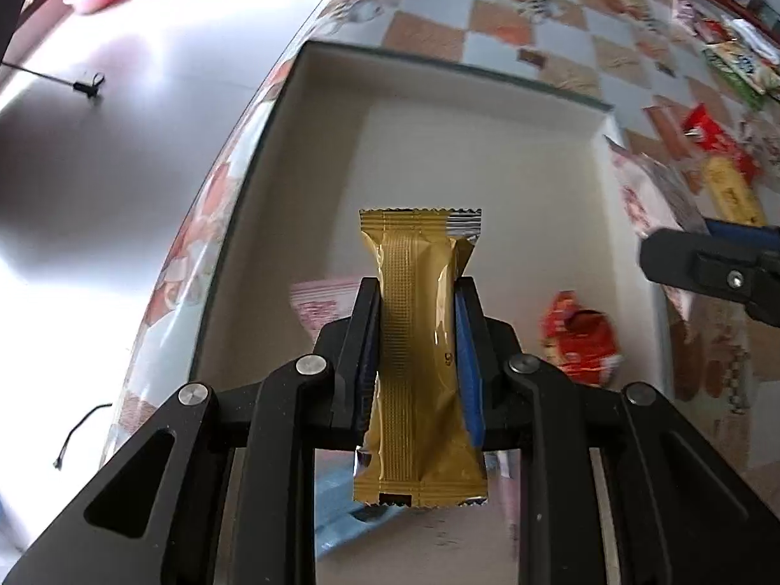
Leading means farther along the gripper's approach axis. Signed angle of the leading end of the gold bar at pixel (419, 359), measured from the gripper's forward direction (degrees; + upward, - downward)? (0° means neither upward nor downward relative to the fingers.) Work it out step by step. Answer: Ends: upper (418, 207); lower (420, 507)
Axis, lower to upper (right, down, forward): x=0.03, y=-0.92, z=0.39
Fingers: x=0.05, y=-0.50, z=0.86
Result: 37
